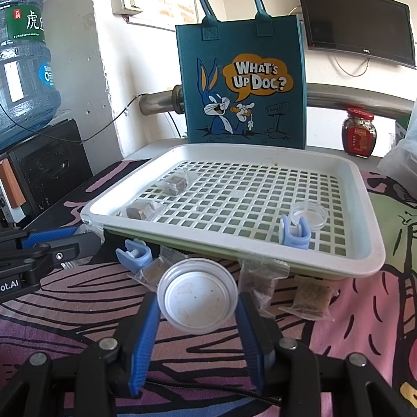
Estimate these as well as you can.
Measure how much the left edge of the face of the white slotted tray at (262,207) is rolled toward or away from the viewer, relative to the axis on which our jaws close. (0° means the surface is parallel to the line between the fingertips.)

7° away

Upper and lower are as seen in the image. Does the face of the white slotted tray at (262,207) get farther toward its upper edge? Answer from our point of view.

yes

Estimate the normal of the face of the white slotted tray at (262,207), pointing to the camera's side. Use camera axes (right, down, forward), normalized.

x=-0.10, y=-0.85, z=-0.51

